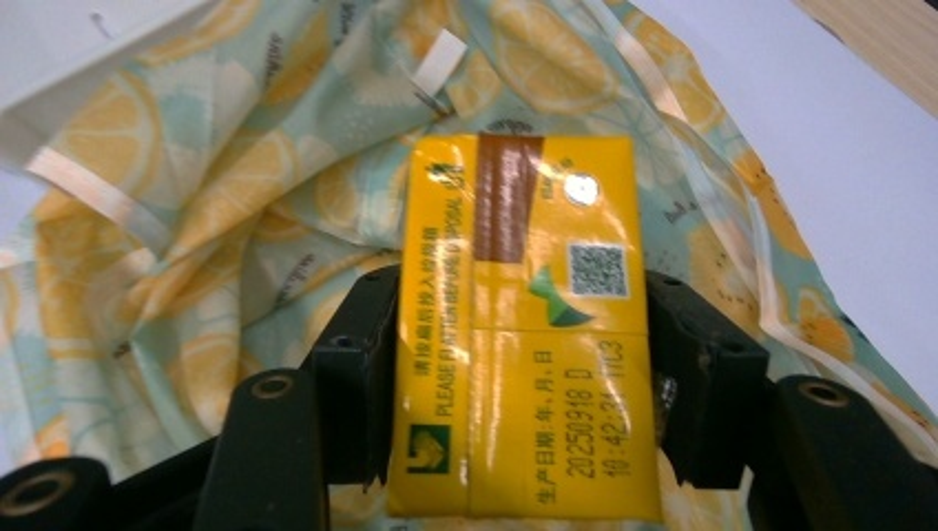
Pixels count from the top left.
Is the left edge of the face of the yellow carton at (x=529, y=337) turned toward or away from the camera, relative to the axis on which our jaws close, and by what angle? 1 deg away
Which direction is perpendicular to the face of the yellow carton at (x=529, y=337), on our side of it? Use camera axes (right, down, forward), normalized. x=0.00, y=-0.27, z=-0.96
